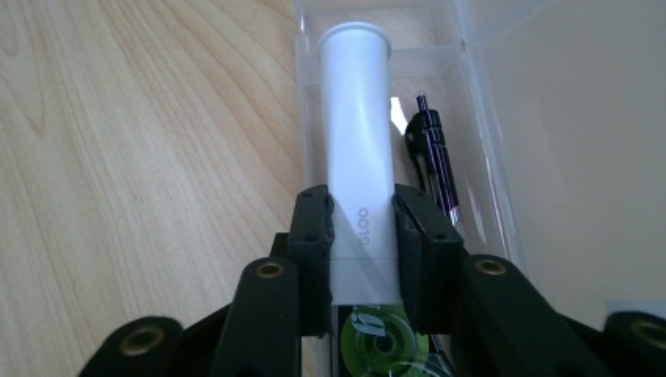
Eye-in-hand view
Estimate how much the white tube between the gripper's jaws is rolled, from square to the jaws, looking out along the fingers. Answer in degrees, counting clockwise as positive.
-1
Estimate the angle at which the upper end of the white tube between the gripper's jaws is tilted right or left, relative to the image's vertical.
2 deg left.
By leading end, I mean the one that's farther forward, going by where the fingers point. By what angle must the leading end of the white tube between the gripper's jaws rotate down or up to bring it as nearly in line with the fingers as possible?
Turn it 57 deg down.
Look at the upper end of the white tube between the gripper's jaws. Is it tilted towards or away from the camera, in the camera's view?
Away.
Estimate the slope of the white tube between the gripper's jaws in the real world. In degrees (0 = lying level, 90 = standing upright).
0 deg.
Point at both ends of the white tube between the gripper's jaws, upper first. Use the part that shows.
(356,22) and (364,304)
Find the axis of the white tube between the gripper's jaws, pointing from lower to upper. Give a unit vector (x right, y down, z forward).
x=-0.01, y=-0.97, z=0.26
